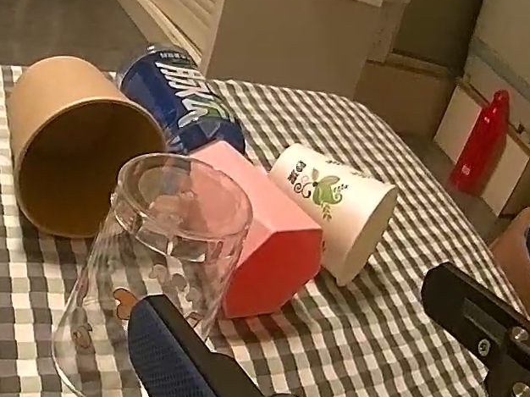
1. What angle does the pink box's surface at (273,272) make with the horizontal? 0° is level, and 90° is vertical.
84 deg
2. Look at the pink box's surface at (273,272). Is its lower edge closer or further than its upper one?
Further
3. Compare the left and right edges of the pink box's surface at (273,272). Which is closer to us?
The left edge
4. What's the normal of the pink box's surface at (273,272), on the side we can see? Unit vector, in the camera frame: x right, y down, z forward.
[0.49, 0.57, -0.66]
